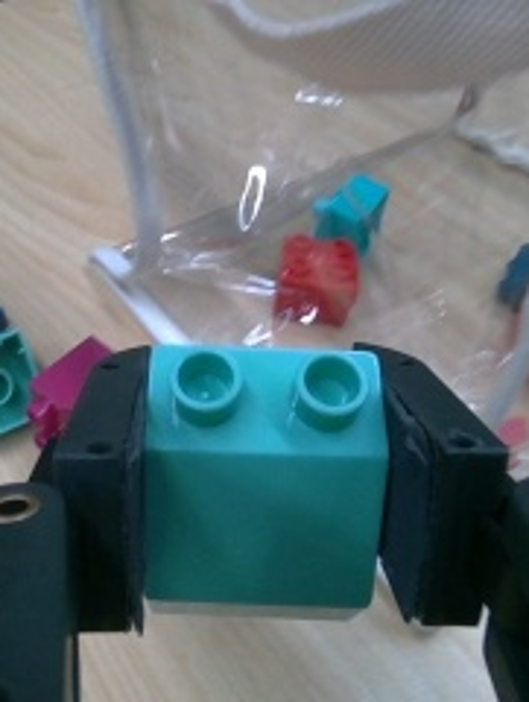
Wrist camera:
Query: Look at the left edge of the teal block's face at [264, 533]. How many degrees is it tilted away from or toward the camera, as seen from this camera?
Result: 0°
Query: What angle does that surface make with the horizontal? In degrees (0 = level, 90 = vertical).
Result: 56°
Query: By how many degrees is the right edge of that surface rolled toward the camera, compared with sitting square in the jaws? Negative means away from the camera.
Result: 5
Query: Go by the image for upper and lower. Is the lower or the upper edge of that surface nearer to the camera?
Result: upper
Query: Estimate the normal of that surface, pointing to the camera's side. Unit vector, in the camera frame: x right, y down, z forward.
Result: (0.01, 0.24, -0.97)
